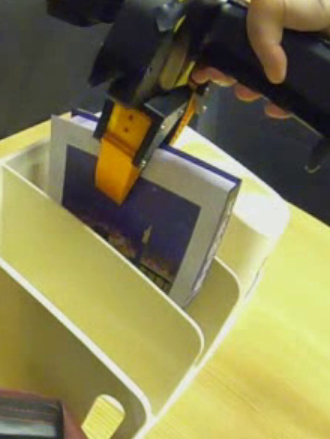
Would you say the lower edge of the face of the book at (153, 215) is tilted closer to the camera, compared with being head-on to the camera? No
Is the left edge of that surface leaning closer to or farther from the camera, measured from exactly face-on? Farther
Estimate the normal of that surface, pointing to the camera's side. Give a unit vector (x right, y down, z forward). [-0.47, 0.39, -0.80]
